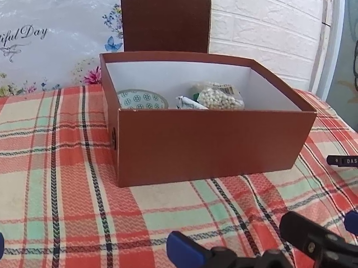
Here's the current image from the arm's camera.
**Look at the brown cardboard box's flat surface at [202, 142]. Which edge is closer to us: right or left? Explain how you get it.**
Normal (right, down, forward): (0.31, 0.62, -0.72)
Result: the left edge

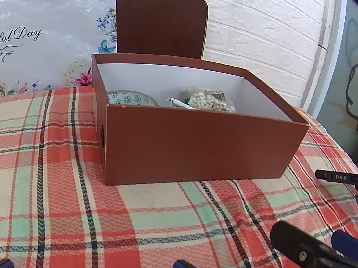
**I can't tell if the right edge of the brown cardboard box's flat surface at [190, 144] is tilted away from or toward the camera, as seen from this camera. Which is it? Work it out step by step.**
Normal (right, down, forward): (0.31, 0.61, -0.73)
Result: away from the camera

